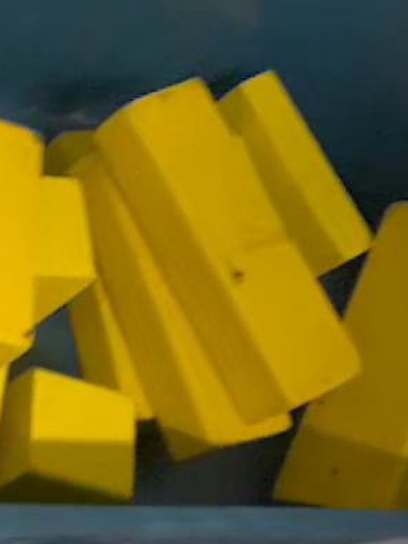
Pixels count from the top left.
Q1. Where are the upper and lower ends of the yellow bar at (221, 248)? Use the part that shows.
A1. (138, 99) and (307, 402)

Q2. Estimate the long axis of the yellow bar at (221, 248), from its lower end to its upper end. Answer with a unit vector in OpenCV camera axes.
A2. [-0.47, -0.88, 0.05]

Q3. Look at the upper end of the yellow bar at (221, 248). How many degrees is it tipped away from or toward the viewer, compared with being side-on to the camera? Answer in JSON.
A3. {"direction": "away", "degrees": 4}

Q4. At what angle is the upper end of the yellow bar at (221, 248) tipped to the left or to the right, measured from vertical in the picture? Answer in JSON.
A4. {"direction": "left", "degrees": 29}

